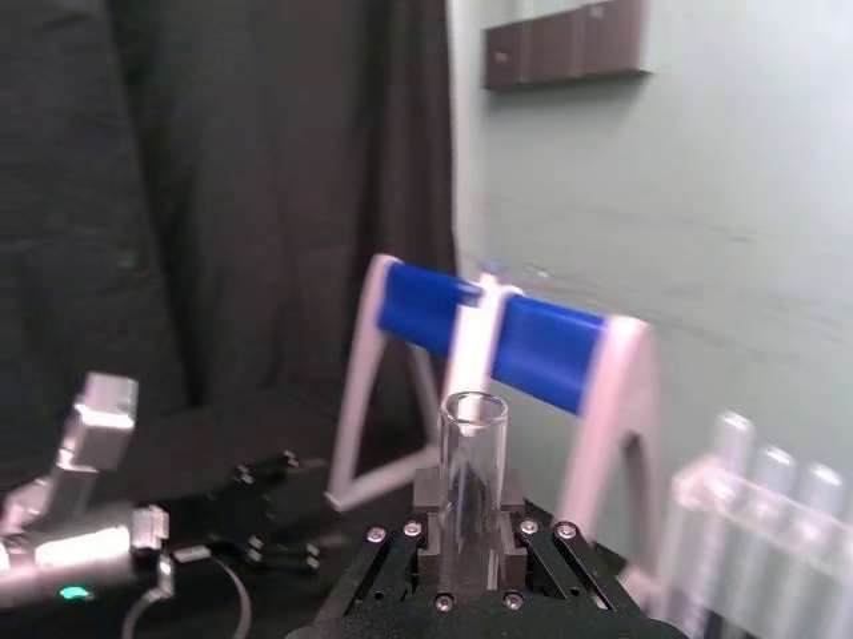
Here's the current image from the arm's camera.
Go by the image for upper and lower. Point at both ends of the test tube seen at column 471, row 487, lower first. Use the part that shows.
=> column 468, row 593 and column 473, row 391
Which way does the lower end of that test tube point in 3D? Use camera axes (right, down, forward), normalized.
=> [-0.01, 1.00, 0.10]
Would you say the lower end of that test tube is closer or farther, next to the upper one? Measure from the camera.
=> Farther.
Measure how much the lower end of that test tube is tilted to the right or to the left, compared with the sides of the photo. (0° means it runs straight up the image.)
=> To the left by 1°.
